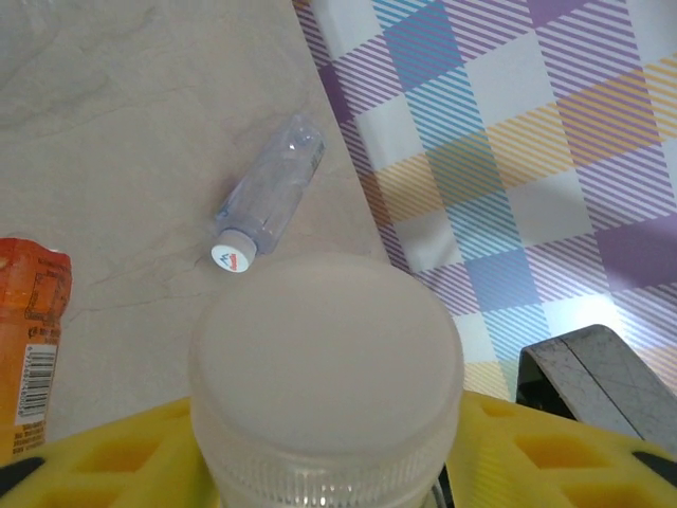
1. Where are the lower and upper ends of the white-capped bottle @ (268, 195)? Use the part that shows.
(225, 269) and (312, 120)
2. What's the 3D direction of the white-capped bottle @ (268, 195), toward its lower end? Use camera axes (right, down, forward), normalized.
[-0.28, 0.74, -0.61]
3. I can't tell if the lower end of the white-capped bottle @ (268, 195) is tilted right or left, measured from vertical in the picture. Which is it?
left
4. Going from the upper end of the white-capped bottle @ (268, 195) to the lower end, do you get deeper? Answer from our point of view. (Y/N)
N
